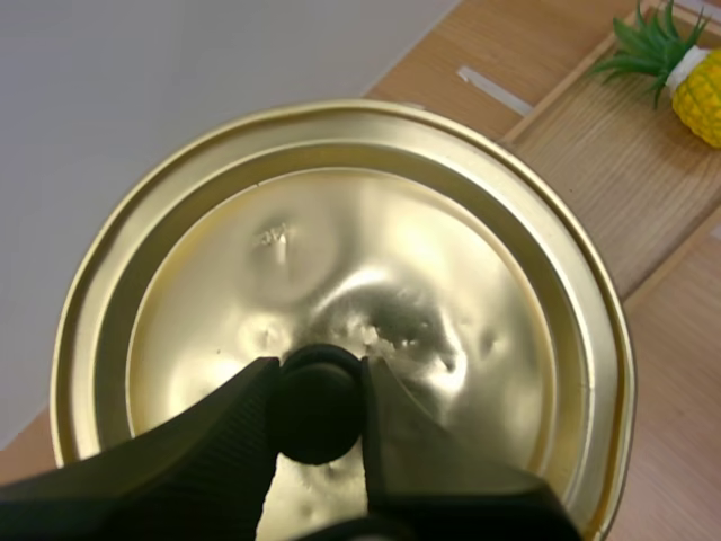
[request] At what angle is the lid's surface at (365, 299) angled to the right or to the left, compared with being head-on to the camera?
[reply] 4 deg left
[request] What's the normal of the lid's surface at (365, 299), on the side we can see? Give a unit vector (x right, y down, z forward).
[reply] [-0.09, -0.03, -1.00]
